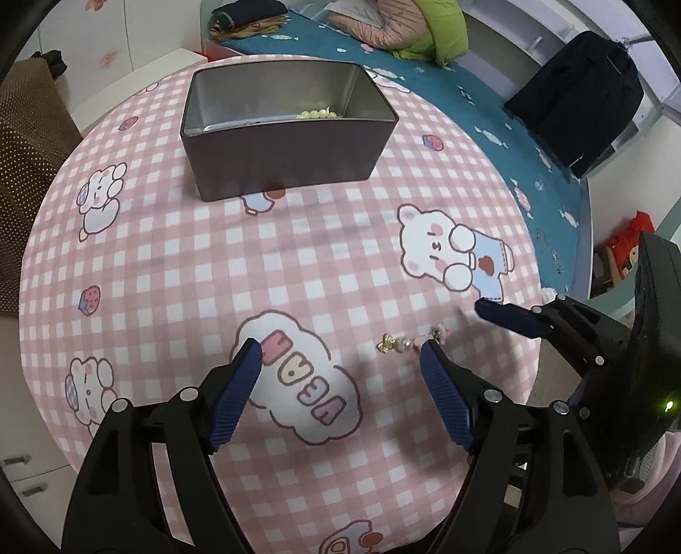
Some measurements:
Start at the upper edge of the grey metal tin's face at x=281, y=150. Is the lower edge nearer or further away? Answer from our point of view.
further away

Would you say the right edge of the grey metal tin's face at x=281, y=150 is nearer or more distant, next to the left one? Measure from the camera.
more distant

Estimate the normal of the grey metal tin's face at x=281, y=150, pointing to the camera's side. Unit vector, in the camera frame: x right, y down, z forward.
(0.28, 0.93, -0.24)

